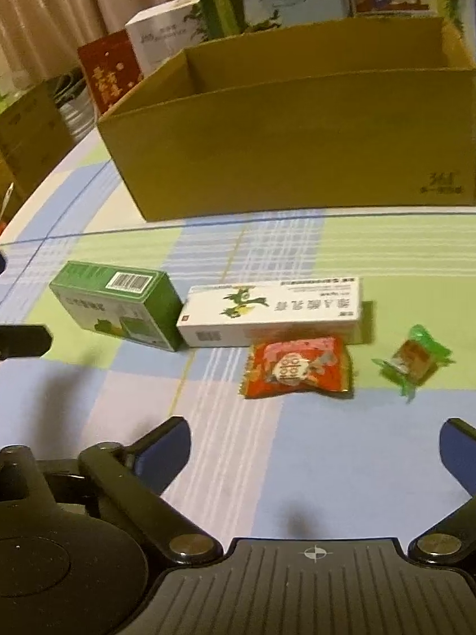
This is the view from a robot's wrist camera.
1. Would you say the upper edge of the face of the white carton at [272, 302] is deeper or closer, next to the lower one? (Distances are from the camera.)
Deeper
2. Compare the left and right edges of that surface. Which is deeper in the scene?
Left
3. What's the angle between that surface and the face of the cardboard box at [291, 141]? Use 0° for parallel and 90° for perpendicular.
87°
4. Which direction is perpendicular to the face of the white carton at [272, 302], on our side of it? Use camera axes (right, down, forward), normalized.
x=-0.30, y=-0.63, z=-0.72
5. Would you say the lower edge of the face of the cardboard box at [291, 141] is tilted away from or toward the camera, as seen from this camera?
Away
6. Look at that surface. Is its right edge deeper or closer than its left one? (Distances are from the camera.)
Closer
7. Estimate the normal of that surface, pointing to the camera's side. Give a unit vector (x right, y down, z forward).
x=-0.24, y=0.81, z=-0.54
